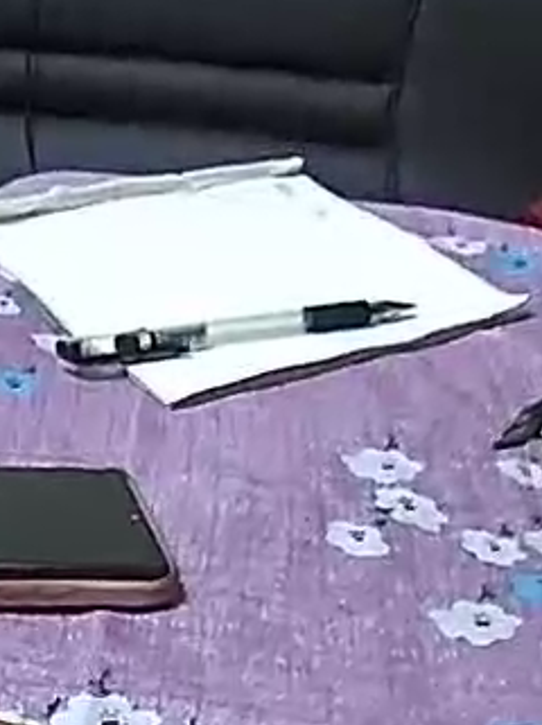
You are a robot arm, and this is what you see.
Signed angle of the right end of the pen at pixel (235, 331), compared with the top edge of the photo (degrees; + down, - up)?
-9
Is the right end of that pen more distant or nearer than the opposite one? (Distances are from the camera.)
More distant
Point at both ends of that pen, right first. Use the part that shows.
(412, 307) and (58, 360)
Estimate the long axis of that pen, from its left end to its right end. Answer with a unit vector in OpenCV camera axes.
x=0.88, y=-0.15, z=0.46
